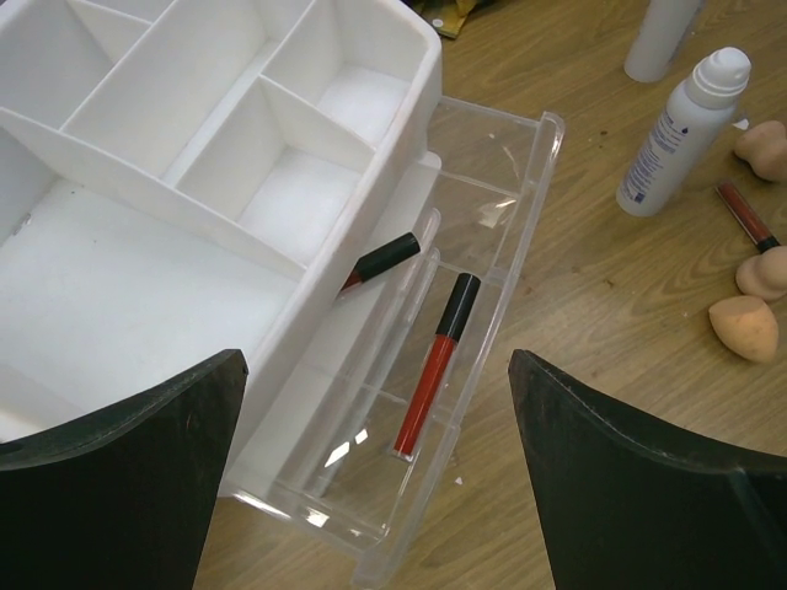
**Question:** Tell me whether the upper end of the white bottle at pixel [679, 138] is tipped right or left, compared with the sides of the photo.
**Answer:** Right.

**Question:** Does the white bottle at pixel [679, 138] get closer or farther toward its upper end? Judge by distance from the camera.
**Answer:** Closer.

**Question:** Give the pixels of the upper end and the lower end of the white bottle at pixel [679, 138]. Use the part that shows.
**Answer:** [741, 50] and [628, 212]

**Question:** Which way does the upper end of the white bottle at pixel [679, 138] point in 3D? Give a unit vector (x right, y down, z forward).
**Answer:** [-0.04, -0.42, -0.91]

